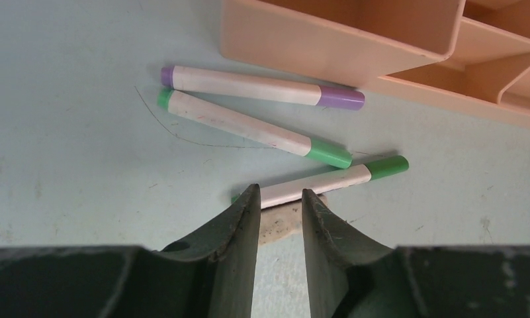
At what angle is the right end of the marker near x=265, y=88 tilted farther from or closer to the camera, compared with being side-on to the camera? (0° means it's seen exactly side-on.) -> Farther from the camera by 9°.
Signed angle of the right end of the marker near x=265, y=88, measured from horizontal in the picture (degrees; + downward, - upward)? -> 7
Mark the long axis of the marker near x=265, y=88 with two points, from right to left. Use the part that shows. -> x=364, y=101 and x=160, y=75
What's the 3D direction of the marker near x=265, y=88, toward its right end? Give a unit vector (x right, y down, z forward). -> x=0.98, y=0.07, z=0.16
